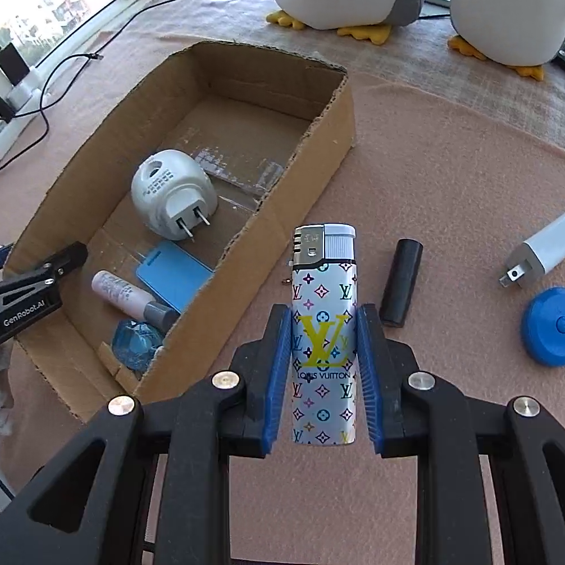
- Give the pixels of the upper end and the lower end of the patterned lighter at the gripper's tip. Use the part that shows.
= (324, 223) and (321, 446)
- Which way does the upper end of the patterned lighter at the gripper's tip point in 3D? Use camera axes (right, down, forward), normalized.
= [0.03, -0.99, 0.10]
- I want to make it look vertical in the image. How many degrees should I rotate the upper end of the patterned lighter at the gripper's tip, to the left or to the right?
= Turn it left by 1 deg
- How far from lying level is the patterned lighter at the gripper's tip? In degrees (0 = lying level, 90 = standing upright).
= 12 deg
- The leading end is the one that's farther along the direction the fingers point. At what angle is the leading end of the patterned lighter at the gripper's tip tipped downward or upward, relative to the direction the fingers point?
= Up by 60 deg
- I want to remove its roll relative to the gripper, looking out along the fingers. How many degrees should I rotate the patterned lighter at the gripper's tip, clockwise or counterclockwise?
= Turn it CCW by 1 deg
